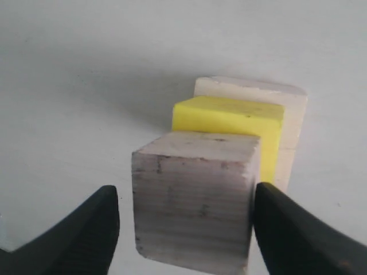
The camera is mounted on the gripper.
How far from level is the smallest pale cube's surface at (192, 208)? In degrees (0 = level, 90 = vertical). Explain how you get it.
Normal (right, down, forward): x=-0.34, y=0.23, z=-0.91
Up: x=-0.36, y=0.23, z=-0.90
Result: 1 deg
